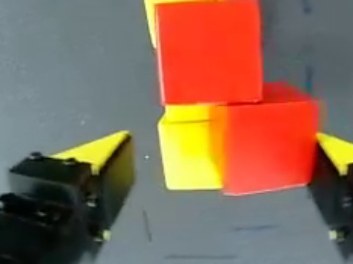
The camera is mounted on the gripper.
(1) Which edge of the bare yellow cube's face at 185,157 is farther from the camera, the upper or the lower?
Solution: Lower.
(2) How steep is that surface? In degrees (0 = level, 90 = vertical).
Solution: 1 deg.
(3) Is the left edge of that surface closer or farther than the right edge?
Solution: Farther.
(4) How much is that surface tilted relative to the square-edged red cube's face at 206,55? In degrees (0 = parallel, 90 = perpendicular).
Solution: 2 deg.
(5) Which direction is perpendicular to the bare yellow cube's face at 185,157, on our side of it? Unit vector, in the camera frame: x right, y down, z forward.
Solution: x=-0.19, y=0.35, z=-0.92
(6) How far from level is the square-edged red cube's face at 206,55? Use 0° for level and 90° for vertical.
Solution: 3 deg.
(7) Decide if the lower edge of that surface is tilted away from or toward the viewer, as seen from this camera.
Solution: Away.
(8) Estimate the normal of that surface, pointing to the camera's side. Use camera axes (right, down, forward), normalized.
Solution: x=-0.15, y=0.37, z=-0.92
